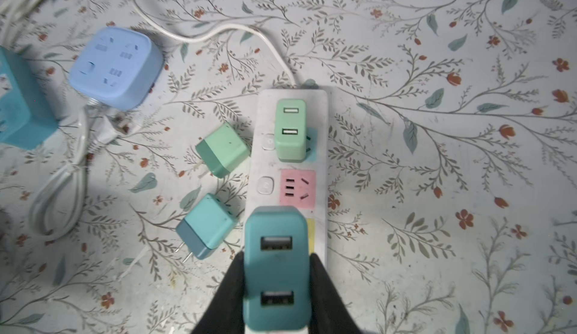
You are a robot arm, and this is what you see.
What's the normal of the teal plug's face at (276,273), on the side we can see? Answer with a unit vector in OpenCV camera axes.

x=0.06, y=-0.12, z=-0.99

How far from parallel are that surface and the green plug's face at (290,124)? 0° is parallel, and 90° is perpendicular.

8 degrees

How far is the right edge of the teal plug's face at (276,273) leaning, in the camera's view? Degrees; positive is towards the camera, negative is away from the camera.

-1

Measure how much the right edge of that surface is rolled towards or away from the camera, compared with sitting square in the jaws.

0 degrees

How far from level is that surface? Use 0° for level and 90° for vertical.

8 degrees

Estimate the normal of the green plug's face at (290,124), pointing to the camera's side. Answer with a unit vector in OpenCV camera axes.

x=-0.03, y=-0.22, z=-0.97

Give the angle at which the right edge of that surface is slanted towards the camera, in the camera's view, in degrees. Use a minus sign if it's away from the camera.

1

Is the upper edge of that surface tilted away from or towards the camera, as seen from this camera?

Away from the camera

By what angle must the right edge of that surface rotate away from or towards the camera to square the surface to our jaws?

Turn it 5 degrees away from the camera

